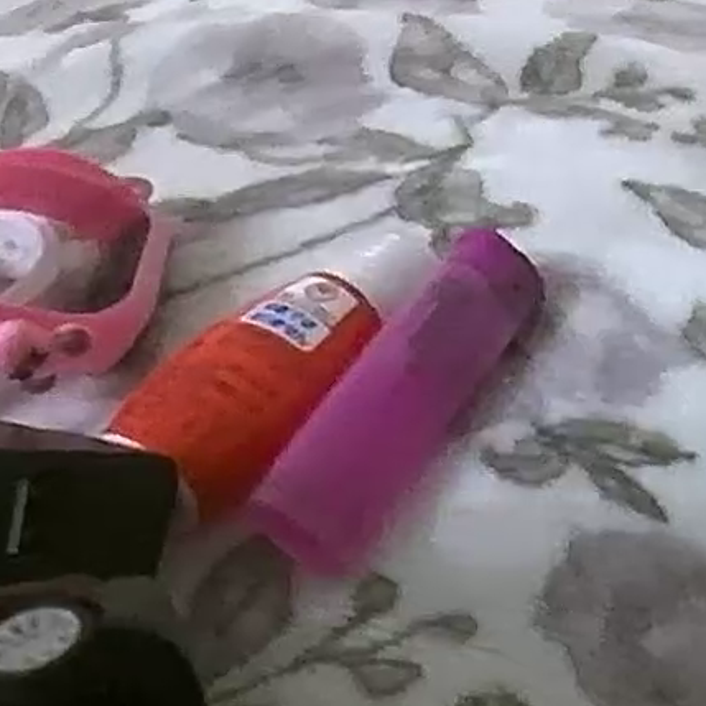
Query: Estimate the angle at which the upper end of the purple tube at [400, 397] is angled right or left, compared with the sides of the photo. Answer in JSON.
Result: {"direction": "right", "degrees": 37}
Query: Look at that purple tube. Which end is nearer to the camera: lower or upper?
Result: Lower.
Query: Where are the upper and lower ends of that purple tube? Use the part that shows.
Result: [519, 247] and [286, 554]
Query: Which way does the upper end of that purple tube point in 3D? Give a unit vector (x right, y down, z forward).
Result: (0.48, -0.64, 0.61)
